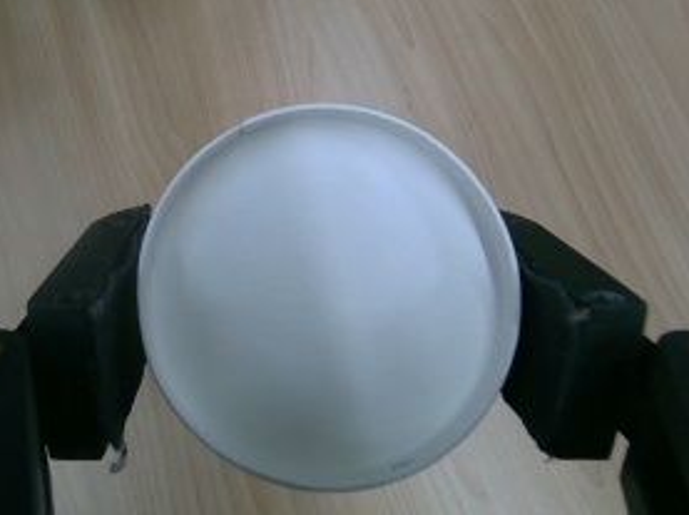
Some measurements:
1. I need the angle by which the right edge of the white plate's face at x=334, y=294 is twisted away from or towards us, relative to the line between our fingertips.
Towards us by 4 degrees.
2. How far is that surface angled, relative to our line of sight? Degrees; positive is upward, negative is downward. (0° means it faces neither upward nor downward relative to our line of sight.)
1
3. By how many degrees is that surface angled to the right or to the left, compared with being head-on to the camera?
To the right by 4 degrees.
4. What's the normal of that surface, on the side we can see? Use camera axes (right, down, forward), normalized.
[0.08, -0.09, -0.99]
